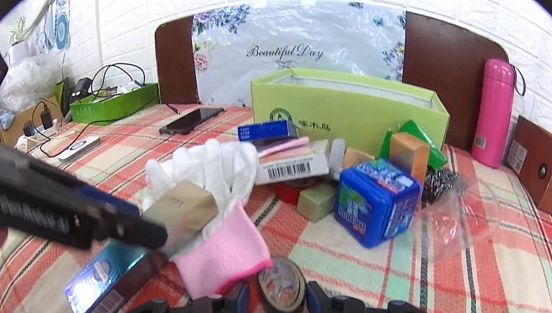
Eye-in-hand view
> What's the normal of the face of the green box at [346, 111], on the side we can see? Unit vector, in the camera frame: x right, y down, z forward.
(-0.42, 0.45, -0.79)
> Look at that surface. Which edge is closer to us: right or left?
Right
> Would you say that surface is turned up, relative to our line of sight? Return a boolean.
False
